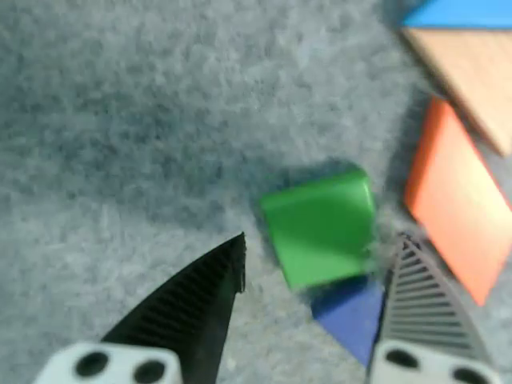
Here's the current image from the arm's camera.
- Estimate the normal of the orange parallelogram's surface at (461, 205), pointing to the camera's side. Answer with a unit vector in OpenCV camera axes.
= (-0.02, 0.40, -0.92)
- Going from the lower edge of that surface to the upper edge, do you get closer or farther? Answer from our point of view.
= Closer
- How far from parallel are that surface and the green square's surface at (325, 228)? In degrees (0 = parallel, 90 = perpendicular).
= 3 degrees
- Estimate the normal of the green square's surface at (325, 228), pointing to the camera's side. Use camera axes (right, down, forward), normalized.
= (-0.06, 0.38, -0.92)
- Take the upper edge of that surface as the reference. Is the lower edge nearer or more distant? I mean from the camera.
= More distant
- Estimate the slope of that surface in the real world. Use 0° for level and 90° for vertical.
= 3 degrees
